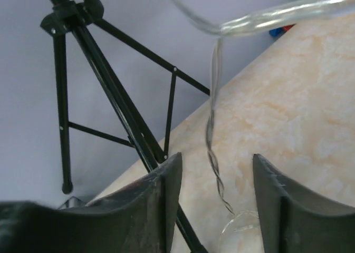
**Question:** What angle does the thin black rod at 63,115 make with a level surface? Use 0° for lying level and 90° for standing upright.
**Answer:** 44 degrees

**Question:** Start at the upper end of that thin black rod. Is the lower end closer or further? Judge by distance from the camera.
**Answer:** Further

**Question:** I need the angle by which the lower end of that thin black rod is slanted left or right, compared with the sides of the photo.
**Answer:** 3 degrees right

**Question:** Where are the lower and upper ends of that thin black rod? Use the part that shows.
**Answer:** 67,194 and 59,34

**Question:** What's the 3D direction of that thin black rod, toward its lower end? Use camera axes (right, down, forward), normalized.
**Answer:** (-0.21, 0.80, 0.56)

